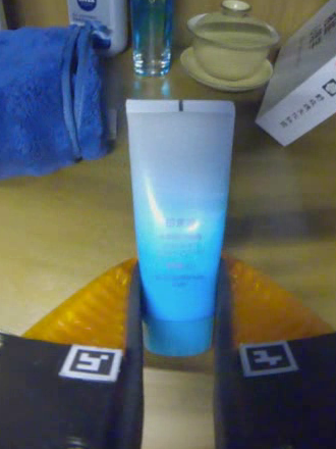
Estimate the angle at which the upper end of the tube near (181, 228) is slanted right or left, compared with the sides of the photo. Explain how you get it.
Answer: Ends: upper (182, 100); lower (179, 355)
Result: right by 1 degree
